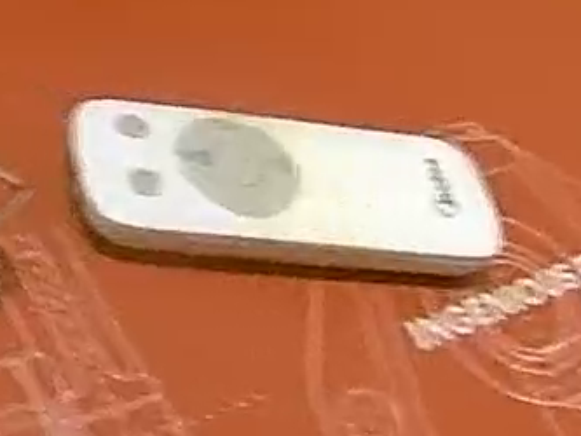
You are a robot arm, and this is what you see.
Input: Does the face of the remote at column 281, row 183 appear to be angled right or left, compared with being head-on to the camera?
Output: Right.
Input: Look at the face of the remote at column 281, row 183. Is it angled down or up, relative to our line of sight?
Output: Up.
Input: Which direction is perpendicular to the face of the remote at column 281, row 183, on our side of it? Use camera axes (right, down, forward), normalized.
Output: (0.39, -0.63, -0.67)
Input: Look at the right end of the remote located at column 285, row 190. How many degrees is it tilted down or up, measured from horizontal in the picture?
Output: Down by 7°.
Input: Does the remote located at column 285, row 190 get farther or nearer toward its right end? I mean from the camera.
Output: Farther.
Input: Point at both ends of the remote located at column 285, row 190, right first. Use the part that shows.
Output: column 504, row 216 and column 63, row 166
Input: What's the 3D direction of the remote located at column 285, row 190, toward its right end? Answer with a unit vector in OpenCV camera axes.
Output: (0.90, 0.09, 0.44)
